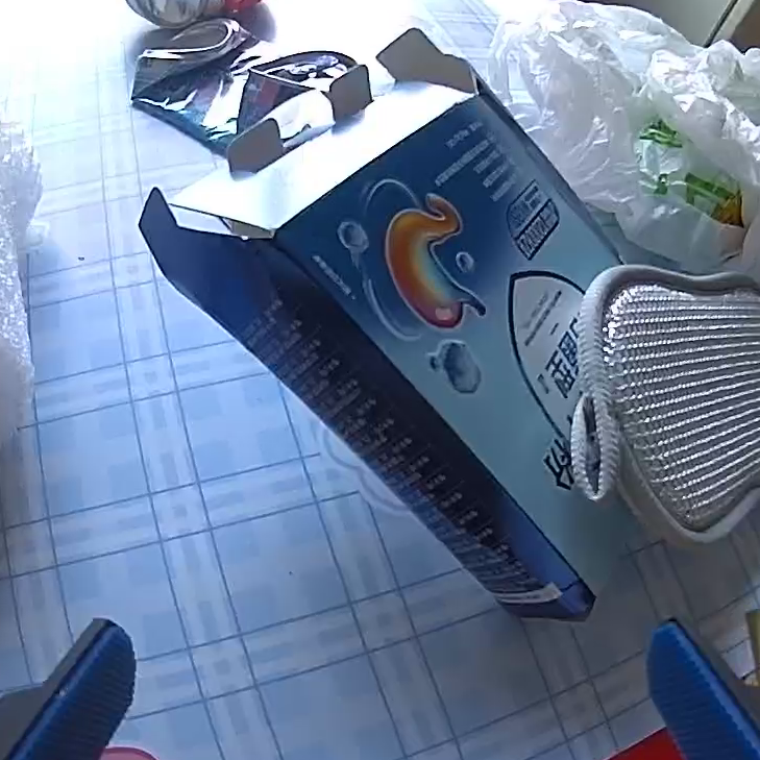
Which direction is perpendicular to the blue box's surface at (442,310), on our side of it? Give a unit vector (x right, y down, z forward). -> (0.53, -0.31, -0.79)
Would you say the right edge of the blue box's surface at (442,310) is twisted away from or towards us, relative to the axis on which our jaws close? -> away
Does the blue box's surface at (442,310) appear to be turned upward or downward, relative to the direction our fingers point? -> up
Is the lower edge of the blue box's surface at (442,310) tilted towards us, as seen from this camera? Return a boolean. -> true
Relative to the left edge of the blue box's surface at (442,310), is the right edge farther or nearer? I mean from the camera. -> farther
